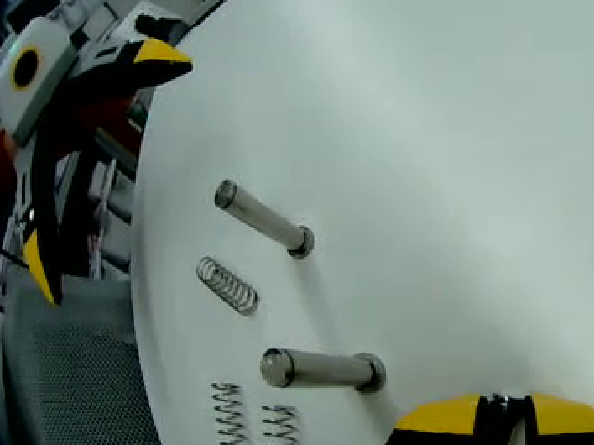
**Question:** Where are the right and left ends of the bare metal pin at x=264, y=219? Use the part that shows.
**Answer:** x=311, y=250 and x=218, y=187

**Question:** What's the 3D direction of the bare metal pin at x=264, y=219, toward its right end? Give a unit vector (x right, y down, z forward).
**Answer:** x=0.58, y=0.39, z=0.71

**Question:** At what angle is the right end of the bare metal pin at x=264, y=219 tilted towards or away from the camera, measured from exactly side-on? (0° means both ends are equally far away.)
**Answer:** away from the camera by 42°

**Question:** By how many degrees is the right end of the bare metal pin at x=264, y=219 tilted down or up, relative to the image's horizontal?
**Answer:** down by 34°

